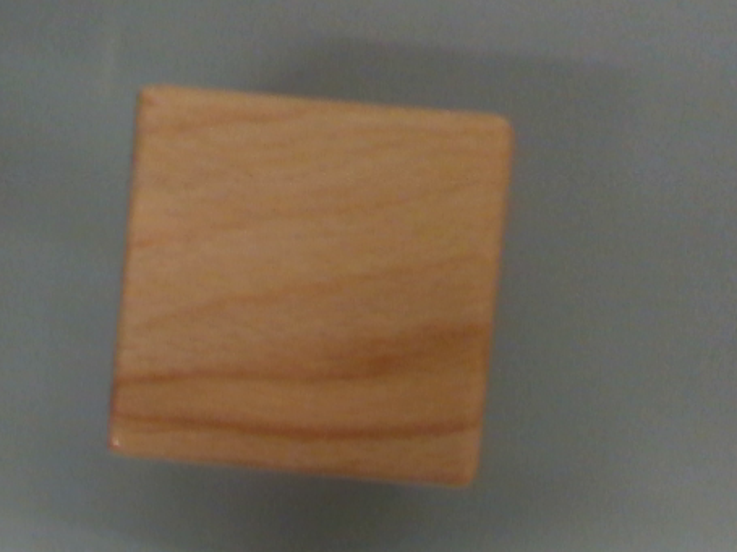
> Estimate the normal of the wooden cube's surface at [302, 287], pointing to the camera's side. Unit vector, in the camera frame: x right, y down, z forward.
x=0.09, y=-0.05, z=-1.00
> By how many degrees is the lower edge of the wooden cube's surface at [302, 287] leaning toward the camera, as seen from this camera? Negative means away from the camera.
2
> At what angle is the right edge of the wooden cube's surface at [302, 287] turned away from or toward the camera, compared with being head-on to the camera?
1° away from the camera
